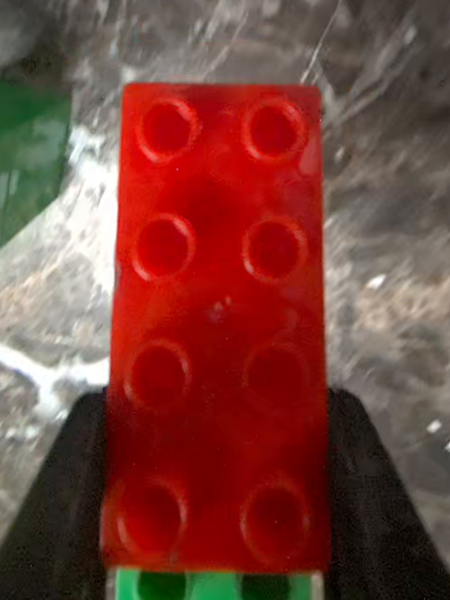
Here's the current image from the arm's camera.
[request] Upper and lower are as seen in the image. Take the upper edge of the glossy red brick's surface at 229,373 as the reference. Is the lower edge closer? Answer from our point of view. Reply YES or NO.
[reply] NO
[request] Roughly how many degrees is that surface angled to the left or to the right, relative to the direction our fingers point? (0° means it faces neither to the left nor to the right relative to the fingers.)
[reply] 1° right
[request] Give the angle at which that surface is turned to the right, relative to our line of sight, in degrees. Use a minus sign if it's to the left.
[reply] 2
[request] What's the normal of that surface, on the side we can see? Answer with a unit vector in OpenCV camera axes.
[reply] (0.03, 0.13, -0.99)
